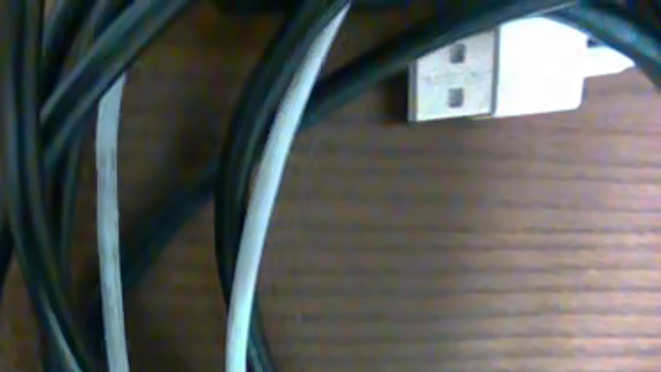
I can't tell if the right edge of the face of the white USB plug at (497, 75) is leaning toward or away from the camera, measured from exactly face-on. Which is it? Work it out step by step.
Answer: Normal (right, down, forward): [0.37, 0.12, -0.92]
Result: Away
